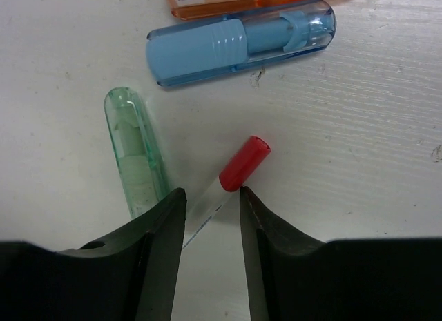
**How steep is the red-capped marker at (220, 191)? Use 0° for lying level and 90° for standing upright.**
7 degrees

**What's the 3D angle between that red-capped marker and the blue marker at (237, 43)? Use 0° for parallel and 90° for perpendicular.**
43 degrees

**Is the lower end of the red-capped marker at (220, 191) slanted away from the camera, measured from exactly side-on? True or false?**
true

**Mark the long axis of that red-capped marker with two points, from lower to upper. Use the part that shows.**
(176, 243) and (263, 140)

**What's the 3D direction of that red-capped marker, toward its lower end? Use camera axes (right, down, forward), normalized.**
(-0.53, 0.68, 0.51)

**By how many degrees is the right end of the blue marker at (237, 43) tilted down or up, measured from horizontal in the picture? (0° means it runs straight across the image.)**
14 degrees up

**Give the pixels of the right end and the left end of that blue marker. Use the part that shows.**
(335, 18) and (148, 65)

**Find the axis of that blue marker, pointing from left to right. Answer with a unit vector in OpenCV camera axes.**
(0.96, -0.15, -0.24)

